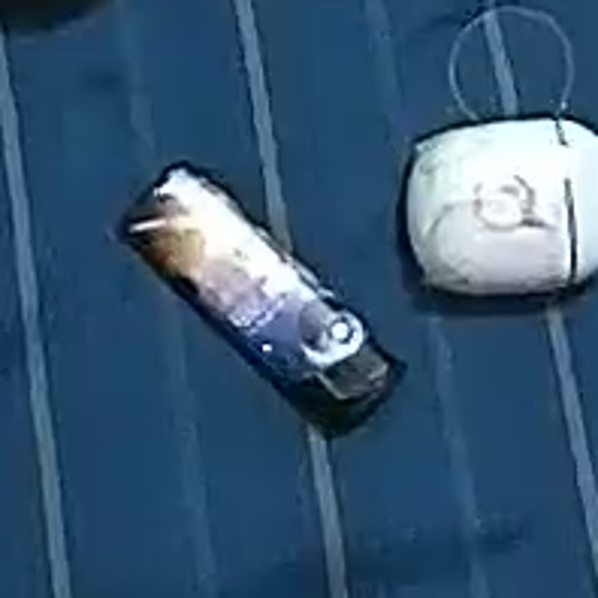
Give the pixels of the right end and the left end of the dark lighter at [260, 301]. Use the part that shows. [374, 411] and [147, 189]
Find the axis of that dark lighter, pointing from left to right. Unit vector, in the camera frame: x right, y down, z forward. [0.71, 0.71, -0.02]
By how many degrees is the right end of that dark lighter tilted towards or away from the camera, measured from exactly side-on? 2° towards the camera.
